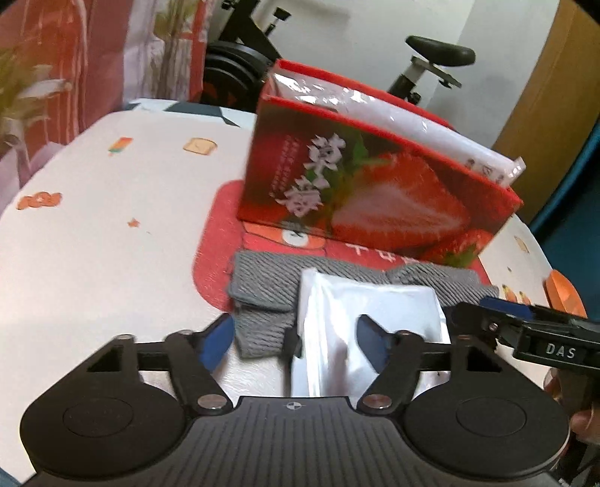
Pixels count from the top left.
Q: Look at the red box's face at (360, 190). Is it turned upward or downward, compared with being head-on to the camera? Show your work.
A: Normal (right, down, forward): (0.00, 0.71, -0.70)
Result: Downward.
